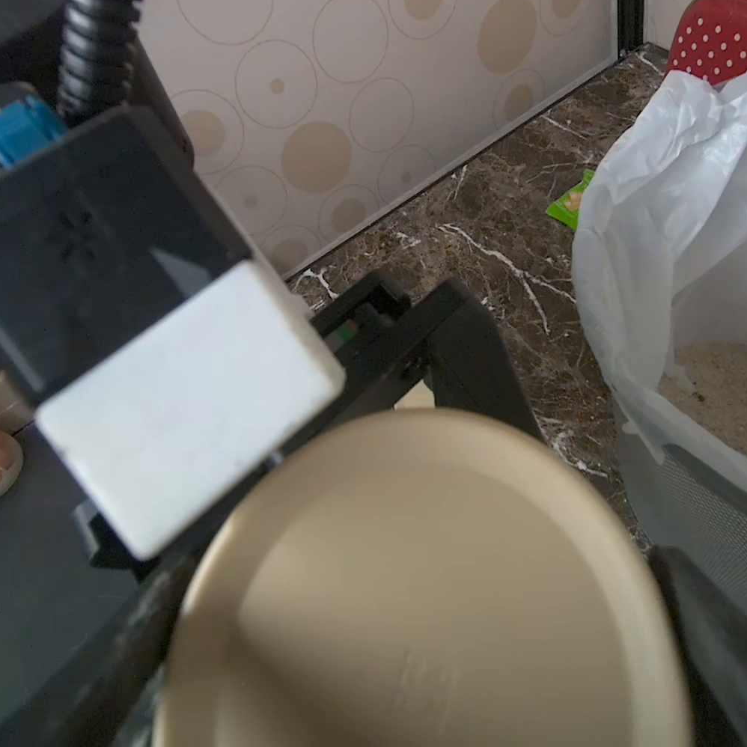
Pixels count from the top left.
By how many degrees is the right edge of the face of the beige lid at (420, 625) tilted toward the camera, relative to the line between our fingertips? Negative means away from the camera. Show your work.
Normal (right, down, forward): (-0.13, -0.24, -0.96)
Line between the fingertips: (0.99, 0.02, -0.11)
Result: 2

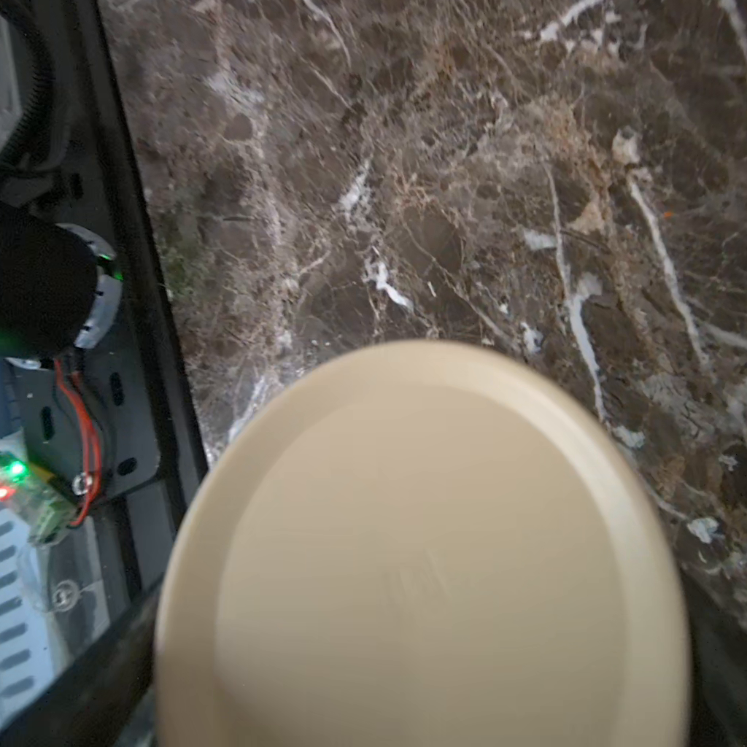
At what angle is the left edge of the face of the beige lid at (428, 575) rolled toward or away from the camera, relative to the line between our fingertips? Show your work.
Normal (right, down, forward): (-0.20, -0.39, -0.90)
Line between the fingertips: (0.99, 0.01, -0.10)
Result: away by 6°

